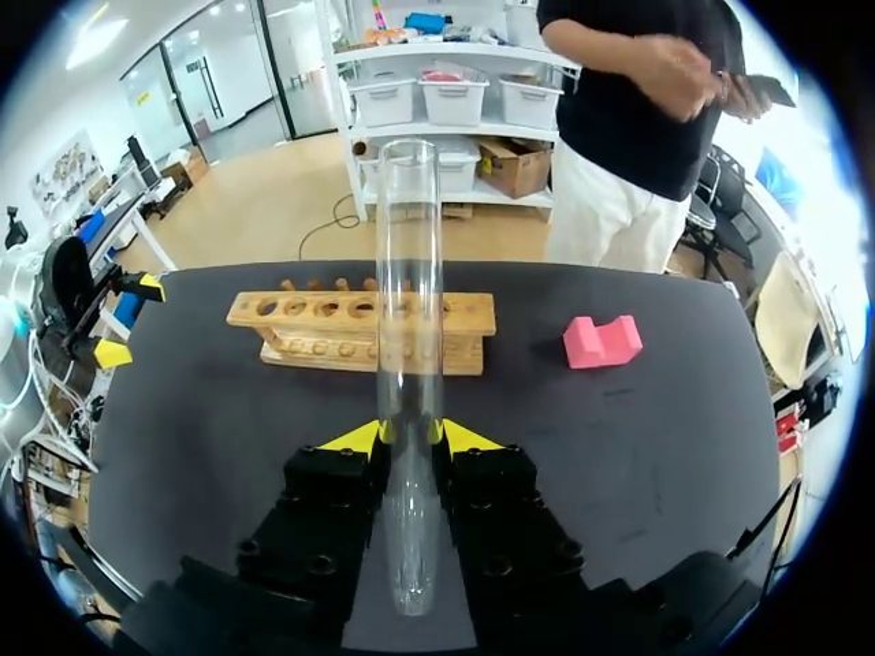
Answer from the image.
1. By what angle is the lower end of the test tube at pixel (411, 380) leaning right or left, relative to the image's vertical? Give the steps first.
Ends: lower (416, 615); upper (410, 139)
Result: 1° right
